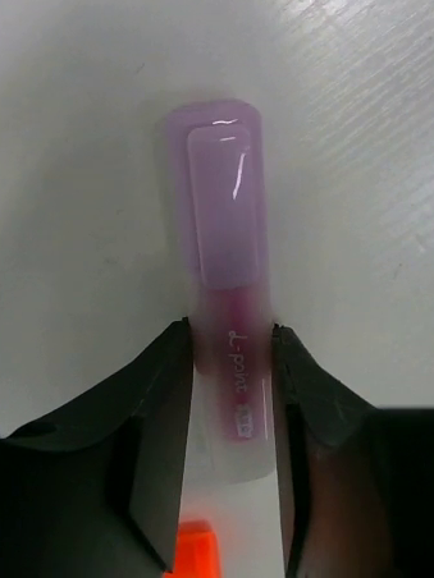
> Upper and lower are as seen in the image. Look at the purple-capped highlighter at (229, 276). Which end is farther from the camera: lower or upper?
The lower end
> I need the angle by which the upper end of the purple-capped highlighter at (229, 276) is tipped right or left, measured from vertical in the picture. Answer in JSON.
{"direction": "left", "degrees": 5}
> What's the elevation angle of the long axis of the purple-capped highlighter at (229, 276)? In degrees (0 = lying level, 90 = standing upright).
0 degrees
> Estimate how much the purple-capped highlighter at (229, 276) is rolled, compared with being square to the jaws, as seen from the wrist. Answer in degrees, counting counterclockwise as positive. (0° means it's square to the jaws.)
3
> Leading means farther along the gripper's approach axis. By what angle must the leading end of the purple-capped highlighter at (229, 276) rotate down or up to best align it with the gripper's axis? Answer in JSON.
{"turn": "down", "degrees": 65}
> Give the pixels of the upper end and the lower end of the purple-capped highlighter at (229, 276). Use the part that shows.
(213, 102) and (245, 451)
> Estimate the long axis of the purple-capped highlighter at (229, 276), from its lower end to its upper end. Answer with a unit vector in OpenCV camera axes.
(-0.09, -0.89, -0.45)
